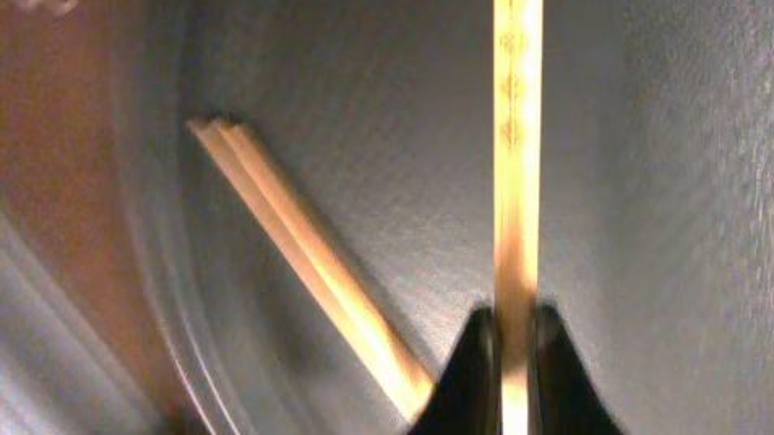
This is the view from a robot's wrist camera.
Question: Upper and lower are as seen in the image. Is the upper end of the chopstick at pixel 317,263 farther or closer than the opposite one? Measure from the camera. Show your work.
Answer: Ends: upper 209,110; lower 423,411
Axis, lower to upper (right, down, forward): [-0.55, -0.82, -0.15]
Result: closer

